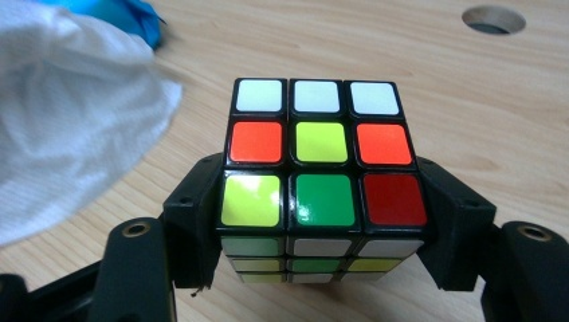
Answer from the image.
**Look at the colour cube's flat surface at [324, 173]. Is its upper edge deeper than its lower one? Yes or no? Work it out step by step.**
Normal (right, down, forward): x=0.00, y=-0.48, z=-0.88
Result: yes

